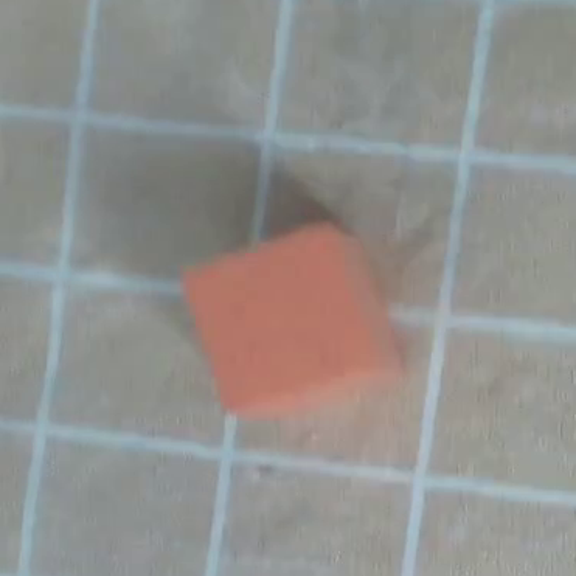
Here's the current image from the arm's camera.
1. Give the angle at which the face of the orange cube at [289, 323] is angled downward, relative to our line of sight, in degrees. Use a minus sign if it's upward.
-5
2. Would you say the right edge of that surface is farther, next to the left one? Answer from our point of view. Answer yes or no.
No.
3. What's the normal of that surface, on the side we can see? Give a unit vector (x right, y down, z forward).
(-0.26, -0.11, -0.96)
